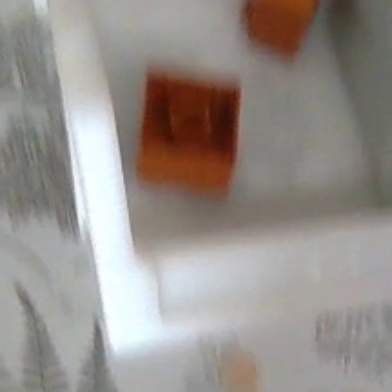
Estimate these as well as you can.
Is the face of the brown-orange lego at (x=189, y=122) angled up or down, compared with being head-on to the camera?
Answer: Up.
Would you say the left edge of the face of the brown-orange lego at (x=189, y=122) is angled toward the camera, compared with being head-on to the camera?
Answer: Yep.
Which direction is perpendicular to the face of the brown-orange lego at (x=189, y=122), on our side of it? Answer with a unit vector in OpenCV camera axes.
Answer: x=0.19, y=-0.47, z=-0.86
